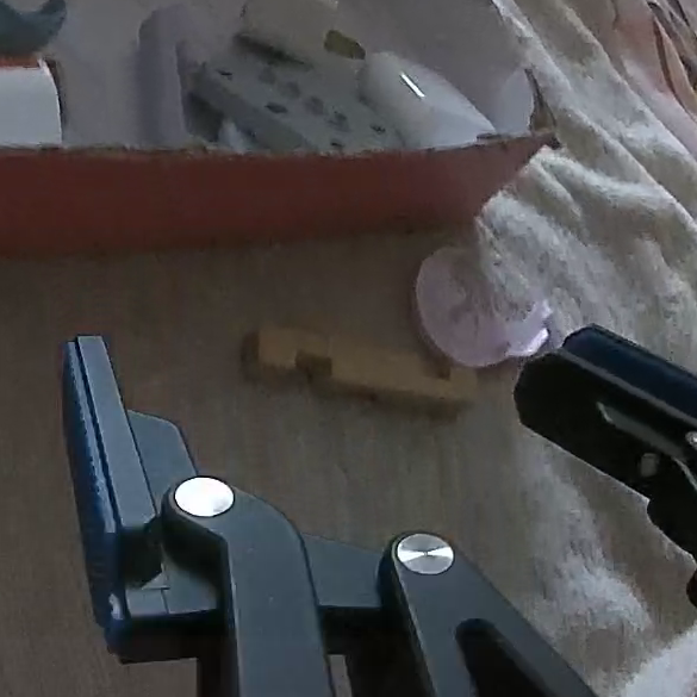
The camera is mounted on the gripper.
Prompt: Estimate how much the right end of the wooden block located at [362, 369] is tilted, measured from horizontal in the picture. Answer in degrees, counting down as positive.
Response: 12

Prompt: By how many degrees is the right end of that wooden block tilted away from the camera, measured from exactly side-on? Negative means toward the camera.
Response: 32

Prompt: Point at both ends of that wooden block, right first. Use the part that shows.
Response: [477, 393] and [245, 342]

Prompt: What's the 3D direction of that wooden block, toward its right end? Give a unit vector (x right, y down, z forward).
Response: (0.85, 0.21, 0.49)

